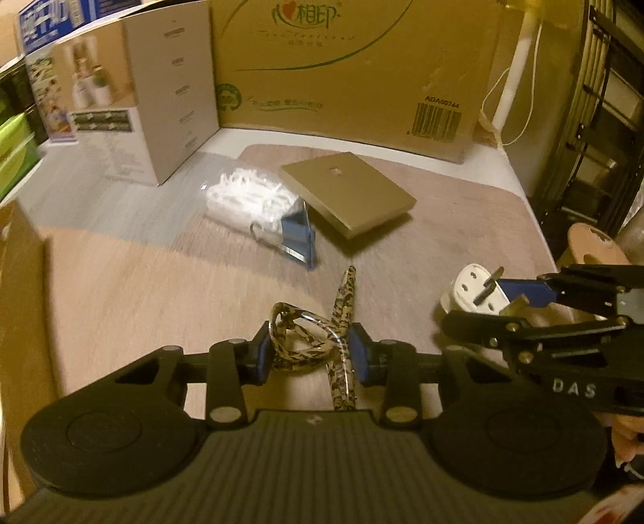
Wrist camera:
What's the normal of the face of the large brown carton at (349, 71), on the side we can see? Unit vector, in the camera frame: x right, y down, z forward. [-0.17, 0.77, -0.62]
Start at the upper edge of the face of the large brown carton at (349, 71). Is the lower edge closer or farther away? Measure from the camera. farther away
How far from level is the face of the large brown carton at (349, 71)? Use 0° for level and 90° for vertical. 90 deg
